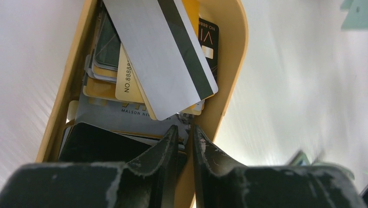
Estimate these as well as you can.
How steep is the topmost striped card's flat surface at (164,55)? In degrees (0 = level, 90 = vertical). 9 degrees
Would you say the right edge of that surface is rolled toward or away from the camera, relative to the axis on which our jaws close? away from the camera
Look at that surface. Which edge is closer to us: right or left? the left edge
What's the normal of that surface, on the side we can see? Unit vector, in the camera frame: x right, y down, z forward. x=0.38, y=0.04, z=-0.93
